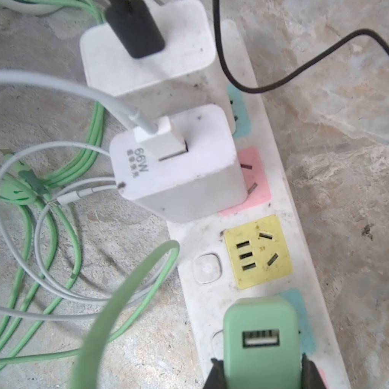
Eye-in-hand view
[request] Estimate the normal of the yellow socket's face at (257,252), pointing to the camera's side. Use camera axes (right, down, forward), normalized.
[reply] x=-0.33, y=-0.26, z=-0.91
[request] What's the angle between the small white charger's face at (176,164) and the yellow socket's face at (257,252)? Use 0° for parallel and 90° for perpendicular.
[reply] 2°.
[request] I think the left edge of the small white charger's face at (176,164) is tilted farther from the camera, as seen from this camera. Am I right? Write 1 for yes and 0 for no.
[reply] 1
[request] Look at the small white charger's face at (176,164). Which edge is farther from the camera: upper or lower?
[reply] The upper edge.
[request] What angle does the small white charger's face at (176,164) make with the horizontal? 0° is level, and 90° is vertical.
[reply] 2°.
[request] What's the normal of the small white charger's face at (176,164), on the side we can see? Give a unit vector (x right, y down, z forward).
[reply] x=-0.31, y=-0.28, z=-0.91
